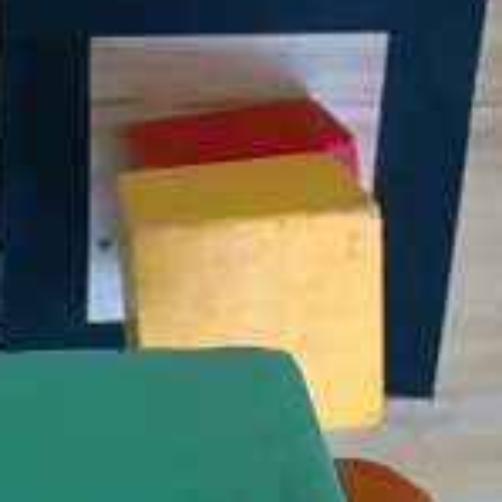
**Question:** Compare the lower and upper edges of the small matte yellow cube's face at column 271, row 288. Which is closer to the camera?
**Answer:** upper

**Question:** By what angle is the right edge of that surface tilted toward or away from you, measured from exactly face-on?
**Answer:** away by 10 degrees

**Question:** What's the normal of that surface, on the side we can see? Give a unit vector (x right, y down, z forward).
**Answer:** [0.15, 0.24, -0.96]

